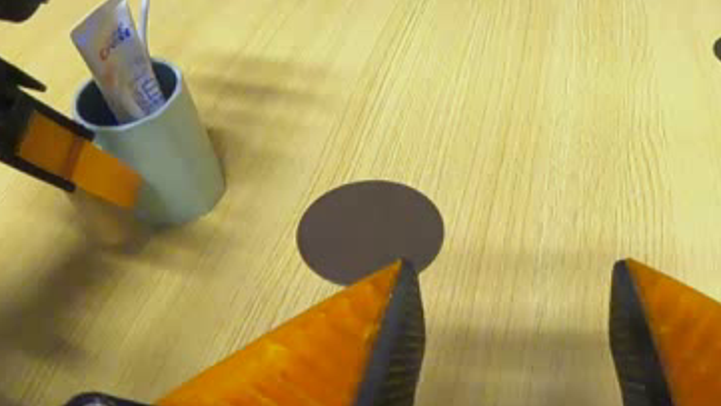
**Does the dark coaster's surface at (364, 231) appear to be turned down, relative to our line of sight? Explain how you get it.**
Normal (right, down, forward): [-0.17, -0.61, -0.77]
Result: no

